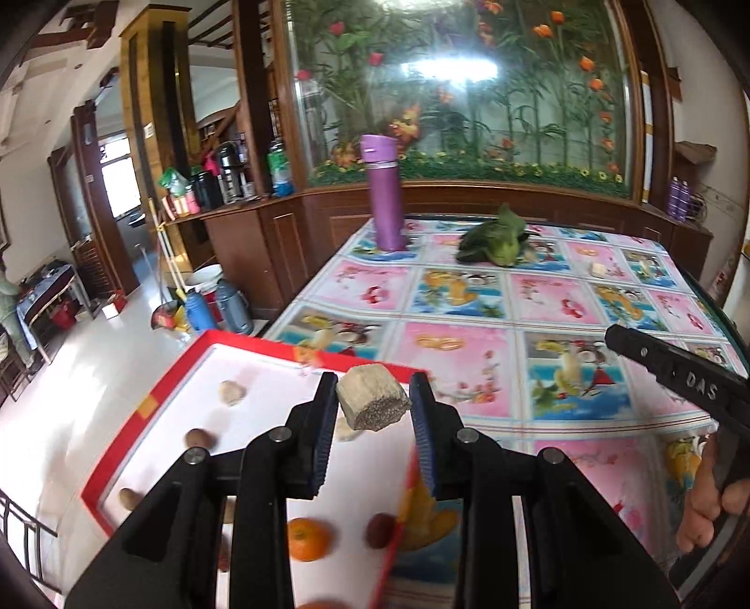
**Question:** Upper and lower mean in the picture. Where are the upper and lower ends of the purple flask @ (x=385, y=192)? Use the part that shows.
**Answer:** (x=377, y=132) and (x=393, y=252)

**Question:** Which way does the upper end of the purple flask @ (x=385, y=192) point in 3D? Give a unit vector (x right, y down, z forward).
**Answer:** x=-0.14, y=-0.82, z=-0.55

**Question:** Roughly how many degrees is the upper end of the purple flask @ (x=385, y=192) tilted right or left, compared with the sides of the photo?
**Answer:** left by 8°

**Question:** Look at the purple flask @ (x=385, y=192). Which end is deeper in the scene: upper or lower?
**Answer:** the lower end

